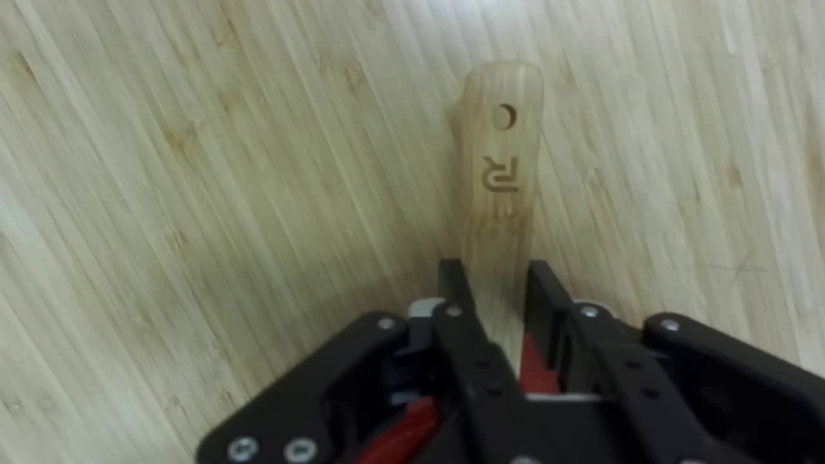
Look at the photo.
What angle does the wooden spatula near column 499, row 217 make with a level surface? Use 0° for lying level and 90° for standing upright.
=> 4°.
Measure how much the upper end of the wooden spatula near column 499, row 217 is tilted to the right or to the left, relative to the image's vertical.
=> 0°.
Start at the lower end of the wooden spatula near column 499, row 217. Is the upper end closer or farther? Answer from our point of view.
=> Closer.
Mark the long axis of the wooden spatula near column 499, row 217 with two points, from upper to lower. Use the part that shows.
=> column 500, row 62 and column 498, row 369
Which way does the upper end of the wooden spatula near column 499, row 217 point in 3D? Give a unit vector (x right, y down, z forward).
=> (-0.05, -0.95, -0.30)
